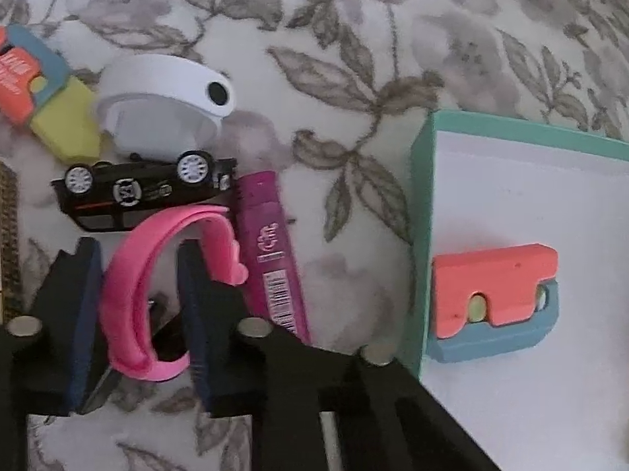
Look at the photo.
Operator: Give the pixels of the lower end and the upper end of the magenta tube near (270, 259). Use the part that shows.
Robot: (286, 346) and (251, 173)
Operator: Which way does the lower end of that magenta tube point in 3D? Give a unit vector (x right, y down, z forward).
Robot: (0.26, 0.94, -0.22)
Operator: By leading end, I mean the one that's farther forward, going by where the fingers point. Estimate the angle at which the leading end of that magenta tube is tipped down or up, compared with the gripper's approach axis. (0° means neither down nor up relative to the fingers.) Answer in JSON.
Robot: {"direction": "up", "degrees": 44}
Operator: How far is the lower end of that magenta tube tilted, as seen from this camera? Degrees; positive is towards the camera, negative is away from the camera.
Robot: 12
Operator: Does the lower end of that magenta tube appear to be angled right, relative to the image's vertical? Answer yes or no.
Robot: Yes.
